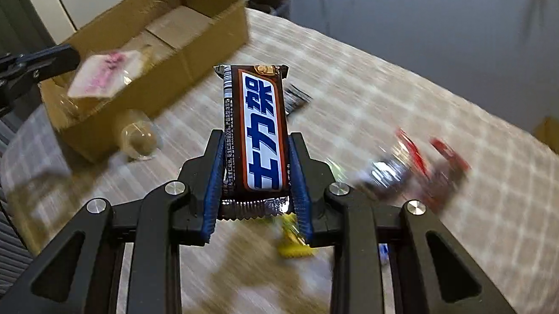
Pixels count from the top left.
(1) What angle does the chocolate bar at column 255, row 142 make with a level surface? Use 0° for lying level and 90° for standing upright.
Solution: 10 degrees
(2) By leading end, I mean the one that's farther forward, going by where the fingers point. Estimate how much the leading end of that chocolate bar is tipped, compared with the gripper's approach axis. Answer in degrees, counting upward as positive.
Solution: 42
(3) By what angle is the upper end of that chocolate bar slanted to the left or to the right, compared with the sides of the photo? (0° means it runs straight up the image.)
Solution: to the left by 3 degrees
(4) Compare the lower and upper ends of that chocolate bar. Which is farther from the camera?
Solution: the upper end
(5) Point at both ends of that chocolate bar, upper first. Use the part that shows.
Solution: column 252, row 64 and column 259, row 220
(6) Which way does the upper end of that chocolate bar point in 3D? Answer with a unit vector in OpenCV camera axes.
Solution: x=-0.08, y=-0.96, z=0.25
